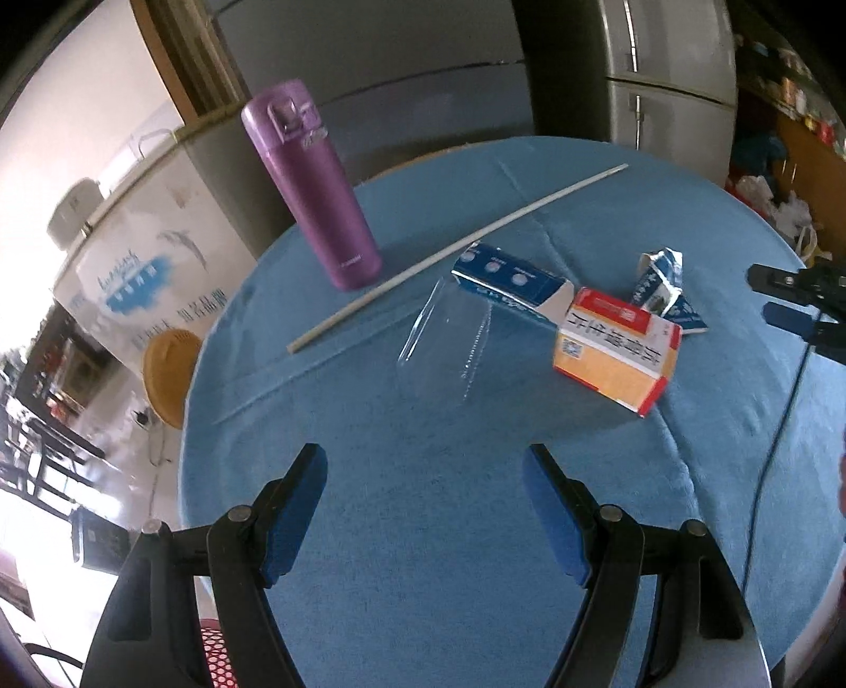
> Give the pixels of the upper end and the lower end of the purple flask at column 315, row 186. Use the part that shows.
column 268, row 88 and column 365, row 285
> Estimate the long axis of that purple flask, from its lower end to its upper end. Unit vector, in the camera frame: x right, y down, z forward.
x=-0.24, y=-0.59, z=-0.77
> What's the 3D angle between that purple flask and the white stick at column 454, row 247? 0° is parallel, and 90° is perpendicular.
89°.
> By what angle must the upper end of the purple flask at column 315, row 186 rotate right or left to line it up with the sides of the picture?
Turn it right by 26°.
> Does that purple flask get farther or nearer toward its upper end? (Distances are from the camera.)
Nearer.
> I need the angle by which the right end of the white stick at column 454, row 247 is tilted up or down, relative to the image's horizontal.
Up by 29°.
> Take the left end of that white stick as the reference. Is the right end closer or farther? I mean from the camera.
Farther.
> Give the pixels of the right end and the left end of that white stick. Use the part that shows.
column 627, row 165 and column 288, row 351
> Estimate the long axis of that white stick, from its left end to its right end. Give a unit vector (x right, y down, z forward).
x=0.82, y=-0.54, z=0.17
